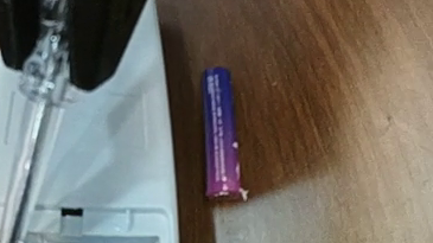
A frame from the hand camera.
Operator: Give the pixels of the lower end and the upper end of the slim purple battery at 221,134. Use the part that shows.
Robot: 225,201 and 214,68
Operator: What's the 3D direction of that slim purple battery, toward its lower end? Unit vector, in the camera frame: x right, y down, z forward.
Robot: (0.08, 0.89, -0.45)
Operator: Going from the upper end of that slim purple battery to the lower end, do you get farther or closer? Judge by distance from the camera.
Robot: closer
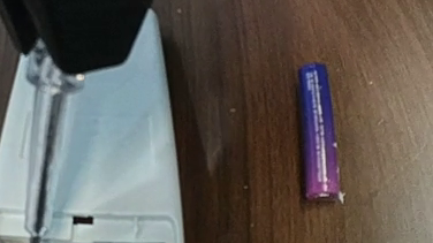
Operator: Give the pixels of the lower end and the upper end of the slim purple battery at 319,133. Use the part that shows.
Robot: 323,203 and 310,63
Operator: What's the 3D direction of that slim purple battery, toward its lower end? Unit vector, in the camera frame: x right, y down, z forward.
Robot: (-0.02, 0.90, -0.43)
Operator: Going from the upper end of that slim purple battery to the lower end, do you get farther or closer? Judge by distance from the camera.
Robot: closer
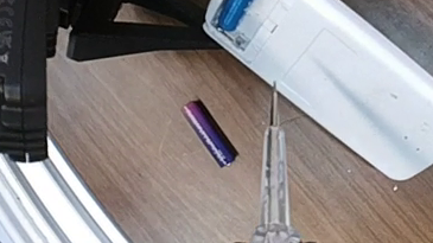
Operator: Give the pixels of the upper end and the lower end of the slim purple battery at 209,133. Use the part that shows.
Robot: 188,102 and 231,163
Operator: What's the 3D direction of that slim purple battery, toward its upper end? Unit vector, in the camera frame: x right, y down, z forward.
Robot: (-0.57, -0.82, 0.01)
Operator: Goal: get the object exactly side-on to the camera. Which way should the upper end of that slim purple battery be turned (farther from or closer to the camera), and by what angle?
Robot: turn it farther from the camera by 1 deg
